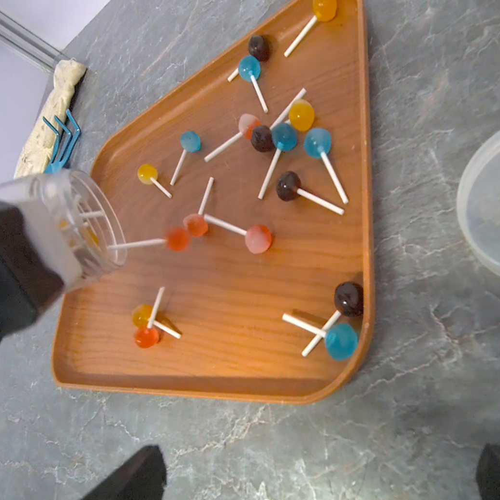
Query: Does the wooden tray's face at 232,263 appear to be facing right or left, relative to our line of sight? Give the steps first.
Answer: Normal (right, down, forward): (-0.70, -0.30, -0.65)
Result: left
